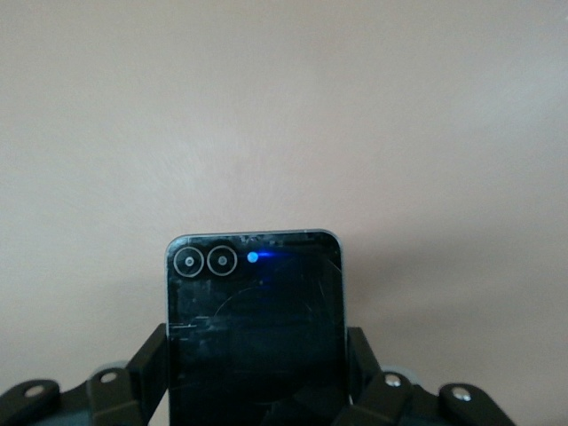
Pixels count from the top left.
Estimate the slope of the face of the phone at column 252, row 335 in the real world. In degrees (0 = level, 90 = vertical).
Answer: 3 deg
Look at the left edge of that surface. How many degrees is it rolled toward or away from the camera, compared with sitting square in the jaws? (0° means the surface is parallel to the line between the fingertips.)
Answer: 1 deg toward
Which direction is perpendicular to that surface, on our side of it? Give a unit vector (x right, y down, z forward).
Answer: x=0.03, y=-0.06, z=-1.00
